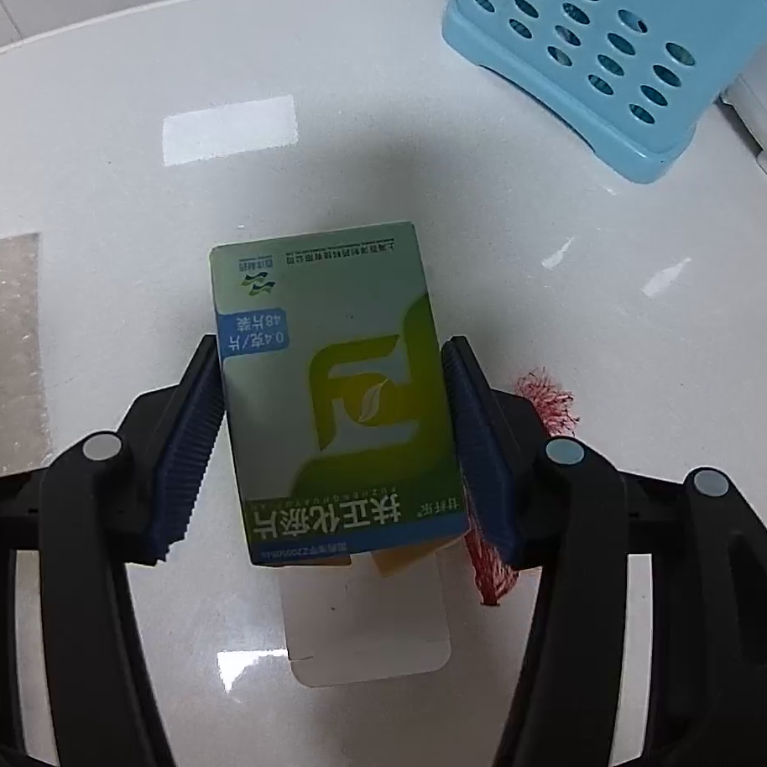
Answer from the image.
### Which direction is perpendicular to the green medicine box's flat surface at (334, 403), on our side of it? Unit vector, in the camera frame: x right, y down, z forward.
[0.09, -0.03, -1.00]

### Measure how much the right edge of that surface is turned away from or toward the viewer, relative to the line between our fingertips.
0°

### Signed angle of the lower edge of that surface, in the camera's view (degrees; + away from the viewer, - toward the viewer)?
0

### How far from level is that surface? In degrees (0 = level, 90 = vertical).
7°

